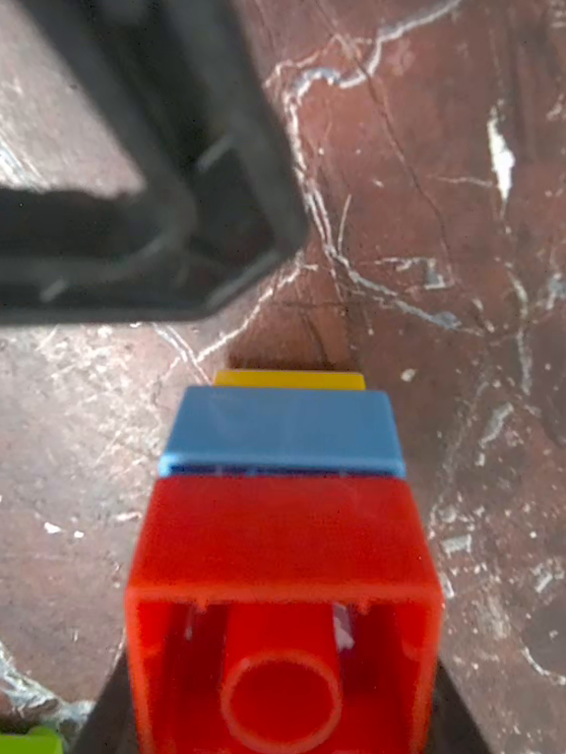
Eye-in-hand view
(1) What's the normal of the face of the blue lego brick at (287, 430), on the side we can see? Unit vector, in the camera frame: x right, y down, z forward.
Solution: [0.01, -0.90, -0.43]
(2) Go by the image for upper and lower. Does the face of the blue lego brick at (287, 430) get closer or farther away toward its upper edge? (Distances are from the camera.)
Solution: farther away
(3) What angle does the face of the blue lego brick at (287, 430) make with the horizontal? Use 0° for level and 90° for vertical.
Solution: 88 degrees
